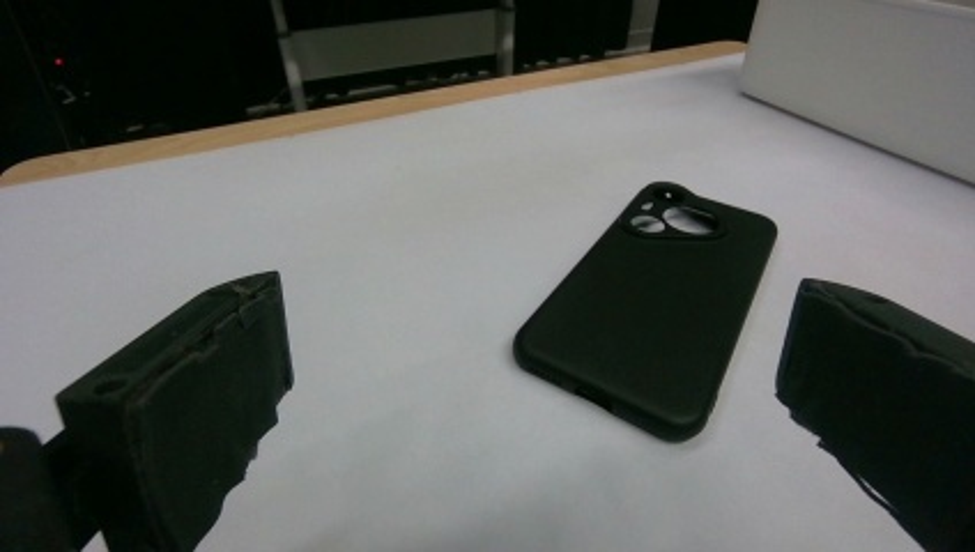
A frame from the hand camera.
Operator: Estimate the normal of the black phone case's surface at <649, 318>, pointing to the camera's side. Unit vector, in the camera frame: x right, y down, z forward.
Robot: x=0.02, y=-0.76, z=-0.65
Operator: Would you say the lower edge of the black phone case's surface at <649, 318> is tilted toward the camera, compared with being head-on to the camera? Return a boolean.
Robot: True
